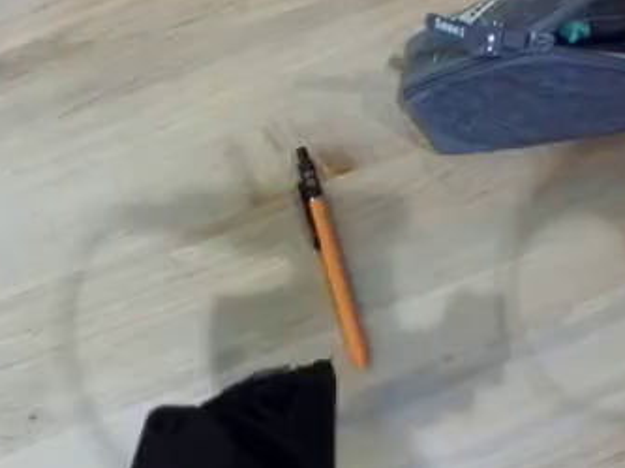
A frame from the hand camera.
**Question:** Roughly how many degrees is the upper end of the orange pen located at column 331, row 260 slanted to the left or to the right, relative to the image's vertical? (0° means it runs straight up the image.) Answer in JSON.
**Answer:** {"direction": "left", "degrees": 17}

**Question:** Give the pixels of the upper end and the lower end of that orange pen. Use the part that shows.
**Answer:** column 298, row 148 and column 363, row 368

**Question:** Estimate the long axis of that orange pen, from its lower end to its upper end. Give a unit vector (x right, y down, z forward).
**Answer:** (-0.29, -0.96, 0.01)

